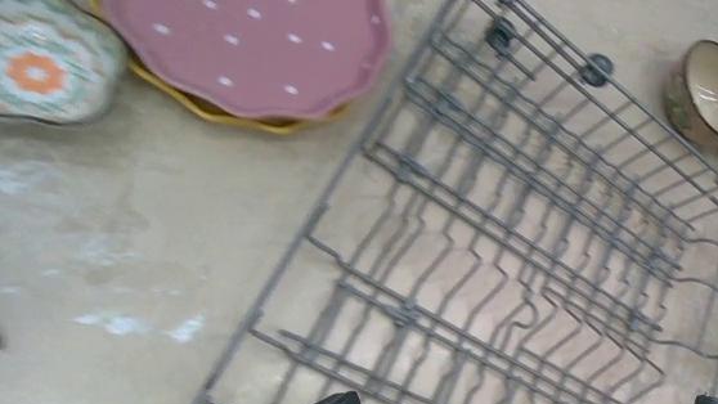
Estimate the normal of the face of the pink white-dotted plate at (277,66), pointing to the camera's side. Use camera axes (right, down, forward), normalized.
[0.13, -0.37, -0.92]

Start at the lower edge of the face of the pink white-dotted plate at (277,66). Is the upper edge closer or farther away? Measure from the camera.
farther away

